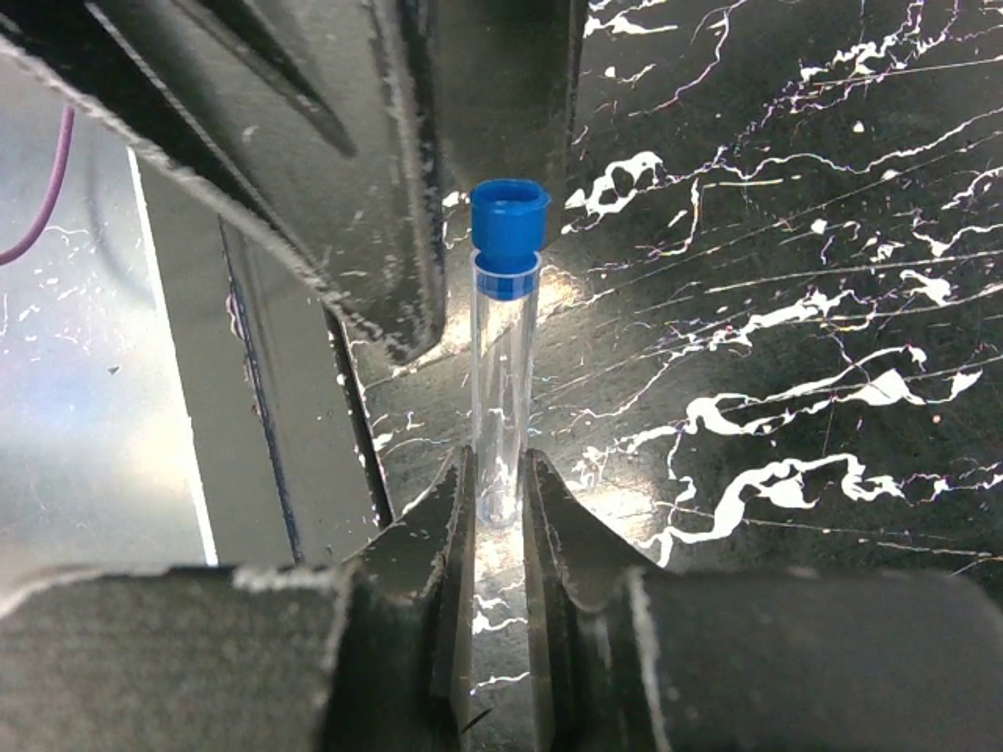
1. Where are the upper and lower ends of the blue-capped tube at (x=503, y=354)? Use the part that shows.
(x=507, y=180) and (x=499, y=524)
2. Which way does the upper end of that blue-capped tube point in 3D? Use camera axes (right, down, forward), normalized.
[0.01, -0.69, -0.72]
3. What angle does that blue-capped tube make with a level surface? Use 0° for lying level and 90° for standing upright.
48°.
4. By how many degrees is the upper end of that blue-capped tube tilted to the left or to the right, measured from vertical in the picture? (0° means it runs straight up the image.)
1° right.
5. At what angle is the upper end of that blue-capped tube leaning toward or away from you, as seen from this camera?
48° toward.
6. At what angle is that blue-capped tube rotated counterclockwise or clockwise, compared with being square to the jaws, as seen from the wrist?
2° CW.
